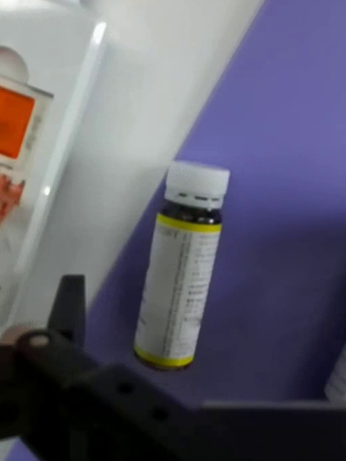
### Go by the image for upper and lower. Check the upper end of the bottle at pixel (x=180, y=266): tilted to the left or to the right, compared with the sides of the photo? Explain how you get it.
Ends: upper (x=201, y=164); lower (x=159, y=368)
Result: to the right

